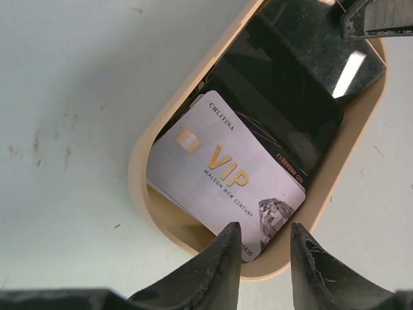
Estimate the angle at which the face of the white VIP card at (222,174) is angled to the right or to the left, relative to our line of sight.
20° to the right
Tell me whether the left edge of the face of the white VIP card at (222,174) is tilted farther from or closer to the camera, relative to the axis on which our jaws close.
closer to the camera
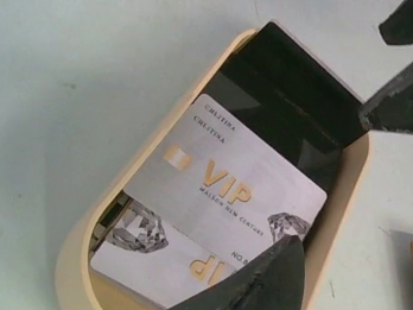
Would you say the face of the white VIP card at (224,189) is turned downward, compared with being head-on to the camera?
nope
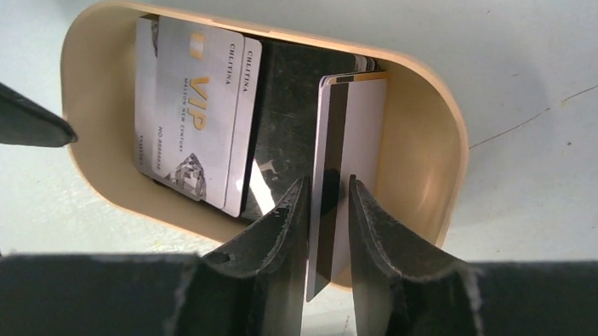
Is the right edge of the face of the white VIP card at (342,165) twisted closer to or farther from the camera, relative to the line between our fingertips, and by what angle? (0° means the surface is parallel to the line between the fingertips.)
61° farther from the camera
